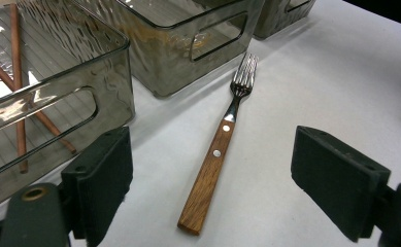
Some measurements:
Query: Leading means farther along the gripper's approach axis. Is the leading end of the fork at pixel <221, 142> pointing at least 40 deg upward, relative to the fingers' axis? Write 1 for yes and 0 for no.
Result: 0
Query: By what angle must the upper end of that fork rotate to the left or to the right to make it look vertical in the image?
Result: turn it left by 21 deg
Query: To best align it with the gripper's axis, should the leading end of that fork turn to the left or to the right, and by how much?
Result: turn it left by 23 deg
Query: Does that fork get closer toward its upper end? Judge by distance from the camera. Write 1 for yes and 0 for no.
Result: 0
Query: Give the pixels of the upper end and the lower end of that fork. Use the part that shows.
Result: <254, 55> and <186, 231>
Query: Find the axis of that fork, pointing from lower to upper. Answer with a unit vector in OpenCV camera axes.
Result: x=0.34, y=-0.68, z=0.65
